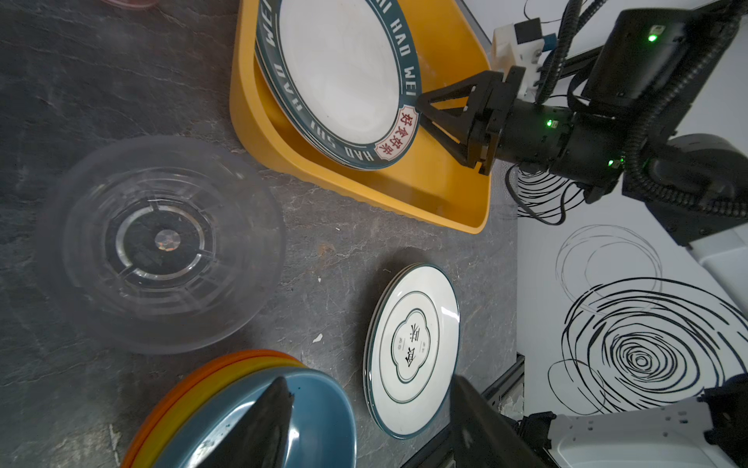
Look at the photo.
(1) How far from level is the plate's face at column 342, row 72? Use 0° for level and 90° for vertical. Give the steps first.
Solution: Normal (right, down, forward): [0.66, -0.03, -0.75]
Up: [0.71, -0.01, -0.70]
Result: 4 degrees
